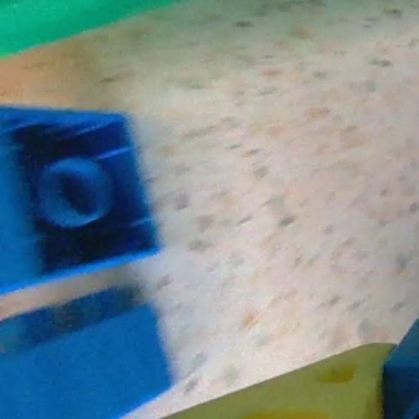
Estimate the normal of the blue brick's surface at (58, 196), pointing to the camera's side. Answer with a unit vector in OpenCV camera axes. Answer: x=0.78, y=-0.27, z=-0.56
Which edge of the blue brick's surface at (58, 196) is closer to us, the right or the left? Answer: The left edge
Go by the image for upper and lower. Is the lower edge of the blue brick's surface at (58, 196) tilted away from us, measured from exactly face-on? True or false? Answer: False
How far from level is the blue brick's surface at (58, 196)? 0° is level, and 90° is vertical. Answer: 90°
